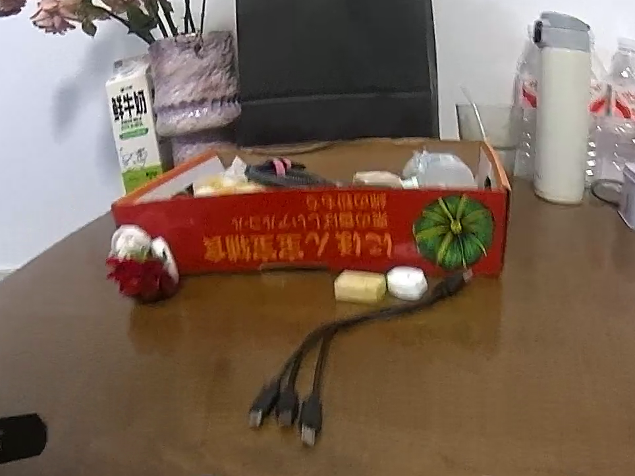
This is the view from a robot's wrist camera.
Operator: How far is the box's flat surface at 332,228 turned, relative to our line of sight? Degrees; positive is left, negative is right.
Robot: 13
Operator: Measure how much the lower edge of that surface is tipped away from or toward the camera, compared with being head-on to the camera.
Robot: 22° away.
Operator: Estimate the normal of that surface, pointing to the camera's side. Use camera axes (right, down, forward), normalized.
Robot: (-0.23, 0.39, -0.89)
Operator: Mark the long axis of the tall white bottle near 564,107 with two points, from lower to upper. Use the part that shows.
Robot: 559,202 and 563,13
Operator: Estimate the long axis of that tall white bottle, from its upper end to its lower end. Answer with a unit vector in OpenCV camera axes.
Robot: (0.11, 0.94, 0.33)
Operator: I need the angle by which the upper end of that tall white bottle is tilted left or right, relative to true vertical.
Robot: 0°.
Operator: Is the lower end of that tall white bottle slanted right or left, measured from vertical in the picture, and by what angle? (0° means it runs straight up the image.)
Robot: 1° left.
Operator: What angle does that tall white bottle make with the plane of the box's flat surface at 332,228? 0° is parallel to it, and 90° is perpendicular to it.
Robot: 2°.
